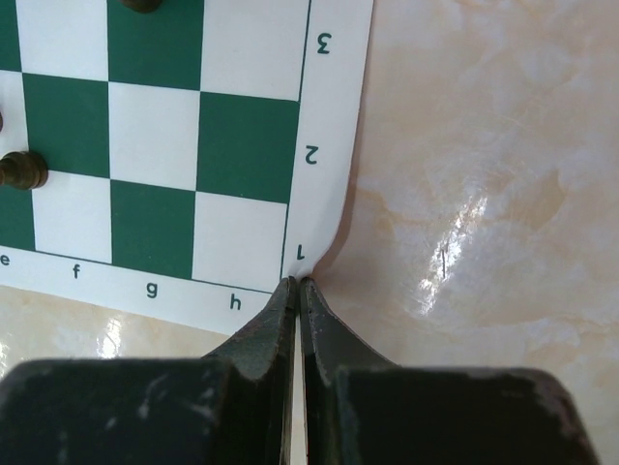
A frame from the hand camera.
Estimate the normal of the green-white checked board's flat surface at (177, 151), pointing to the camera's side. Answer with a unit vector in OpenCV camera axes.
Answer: [-0.17, 0.23, -0.96]
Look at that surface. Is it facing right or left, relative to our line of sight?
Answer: left
